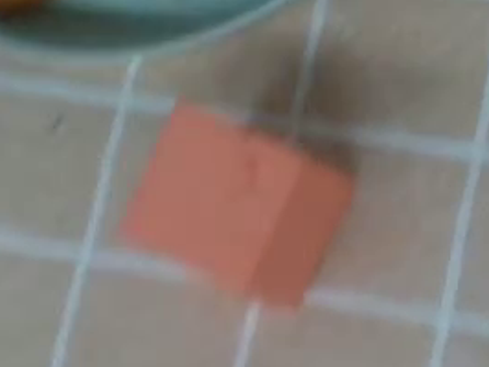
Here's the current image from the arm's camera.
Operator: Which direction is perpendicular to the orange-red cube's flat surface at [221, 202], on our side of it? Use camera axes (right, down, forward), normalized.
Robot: x=-0.42, y=-0.15, z=-0.90
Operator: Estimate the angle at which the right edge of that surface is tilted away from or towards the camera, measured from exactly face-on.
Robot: Towards by 26 degrees
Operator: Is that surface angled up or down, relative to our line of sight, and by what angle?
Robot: Up by 9 degrees
